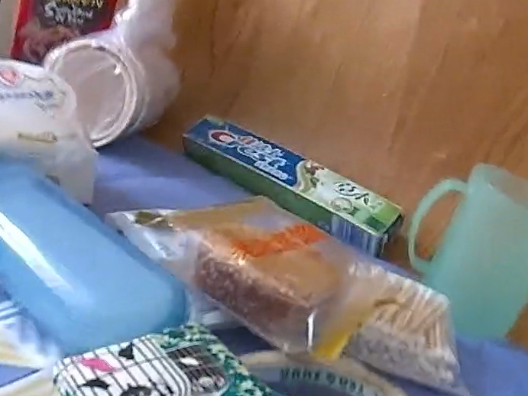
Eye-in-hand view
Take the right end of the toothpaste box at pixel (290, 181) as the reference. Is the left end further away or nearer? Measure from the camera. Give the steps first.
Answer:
Ends: left (187, 129); right (392, 236)
Axis, right to left (right, down, forward): (-0.80, -0.43, 0.42)
Result: Further away.
